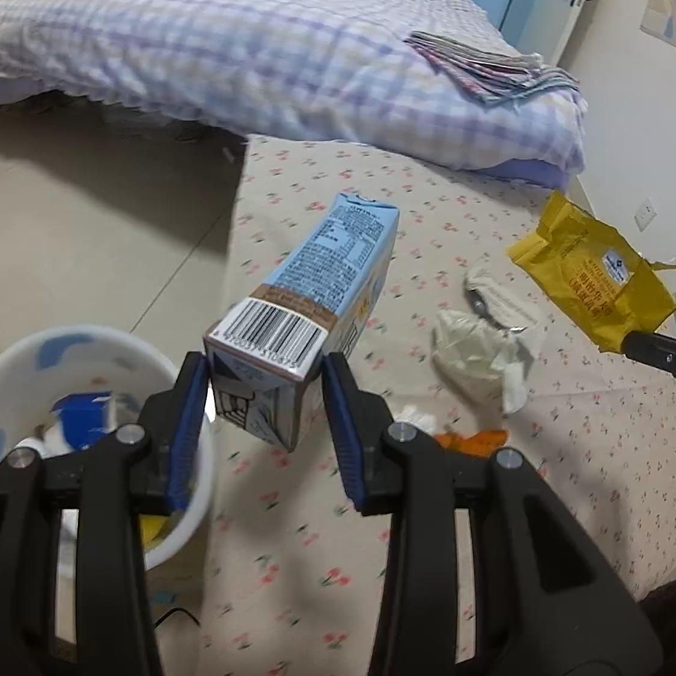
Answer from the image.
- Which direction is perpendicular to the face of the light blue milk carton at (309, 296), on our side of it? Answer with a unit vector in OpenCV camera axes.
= x=0.22, y=-0.59, z=-0.78
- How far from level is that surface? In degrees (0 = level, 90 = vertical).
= 10°
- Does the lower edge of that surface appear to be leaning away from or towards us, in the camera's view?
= Towards
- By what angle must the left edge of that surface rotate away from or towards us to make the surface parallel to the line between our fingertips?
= Turn it 4° away from us
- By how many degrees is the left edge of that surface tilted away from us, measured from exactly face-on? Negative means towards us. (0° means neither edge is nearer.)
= -13
